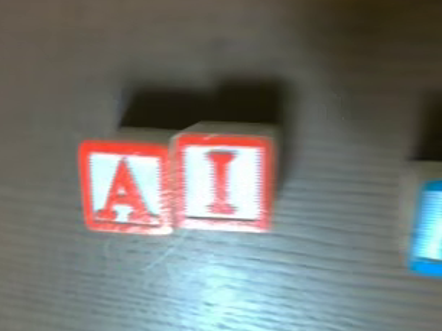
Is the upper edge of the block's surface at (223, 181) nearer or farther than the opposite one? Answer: Nearer.
